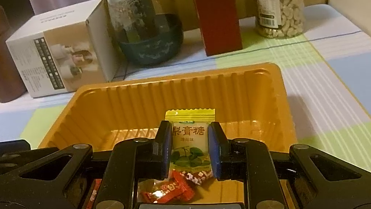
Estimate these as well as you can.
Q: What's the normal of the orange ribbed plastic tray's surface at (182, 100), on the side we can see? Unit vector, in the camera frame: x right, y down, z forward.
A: x=-0.20, y=0.42, z=-0.88
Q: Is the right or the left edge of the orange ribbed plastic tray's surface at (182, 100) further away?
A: left
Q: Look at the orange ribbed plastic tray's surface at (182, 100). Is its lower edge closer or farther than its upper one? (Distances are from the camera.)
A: farther
